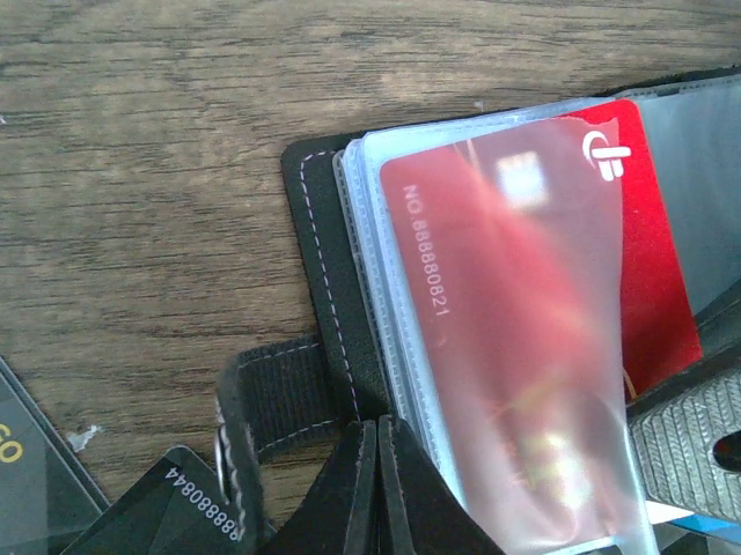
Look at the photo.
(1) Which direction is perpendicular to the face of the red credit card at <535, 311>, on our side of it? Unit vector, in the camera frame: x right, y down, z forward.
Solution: (0.13, -0.05, -0.99)
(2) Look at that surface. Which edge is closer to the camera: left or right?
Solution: Left.
